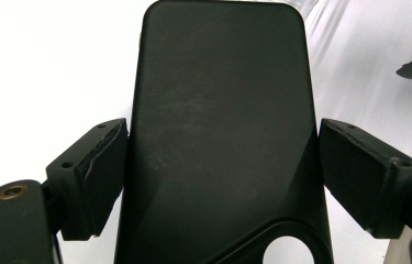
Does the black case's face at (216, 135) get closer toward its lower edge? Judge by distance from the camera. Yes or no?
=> Yes
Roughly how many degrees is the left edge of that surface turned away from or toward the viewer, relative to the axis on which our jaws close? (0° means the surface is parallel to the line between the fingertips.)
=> 2 degrees toward the viewer
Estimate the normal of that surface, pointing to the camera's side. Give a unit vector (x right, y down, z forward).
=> (0.04, -0.27, -0.96)
